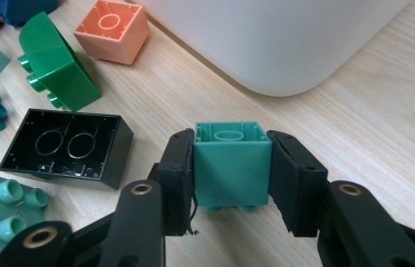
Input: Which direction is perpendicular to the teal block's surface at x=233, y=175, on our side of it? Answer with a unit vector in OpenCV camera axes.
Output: (0.01, 0.27, -0.96)
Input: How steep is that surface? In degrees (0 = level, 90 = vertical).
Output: 42 deg
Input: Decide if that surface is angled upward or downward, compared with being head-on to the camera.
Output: down
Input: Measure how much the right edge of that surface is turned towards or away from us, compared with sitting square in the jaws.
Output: 1 deg away
